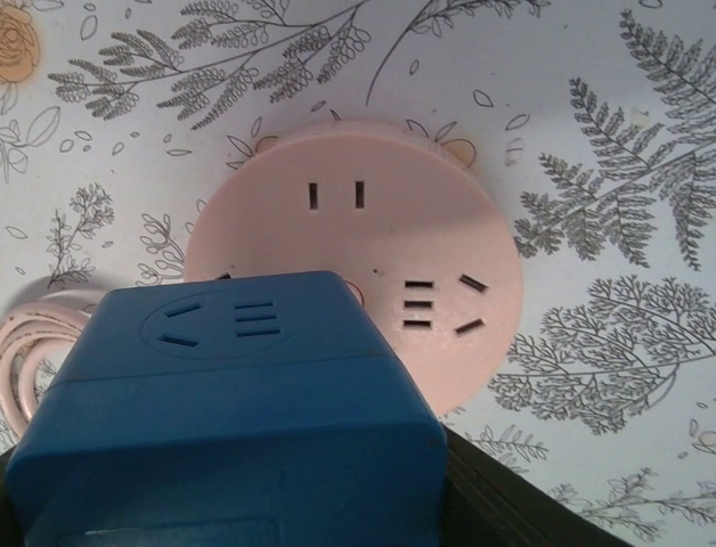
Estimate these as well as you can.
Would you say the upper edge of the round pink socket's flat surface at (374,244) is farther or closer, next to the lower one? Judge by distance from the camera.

Closer.

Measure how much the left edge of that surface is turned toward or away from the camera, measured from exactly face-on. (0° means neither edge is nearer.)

1° away.

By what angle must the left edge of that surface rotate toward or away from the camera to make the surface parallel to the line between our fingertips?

Turn it 14° toward the camera.

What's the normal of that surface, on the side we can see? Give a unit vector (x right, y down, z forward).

(-0.05, 0.39, -0.92)

